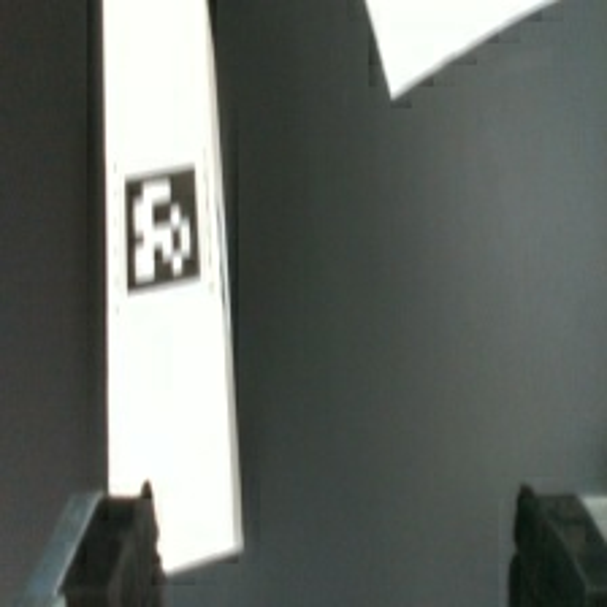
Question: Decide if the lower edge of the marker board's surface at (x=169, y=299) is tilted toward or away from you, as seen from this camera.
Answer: Toward me.

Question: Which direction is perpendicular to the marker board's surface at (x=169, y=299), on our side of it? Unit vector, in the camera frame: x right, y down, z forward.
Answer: [0.06, -0.31, -0.95]

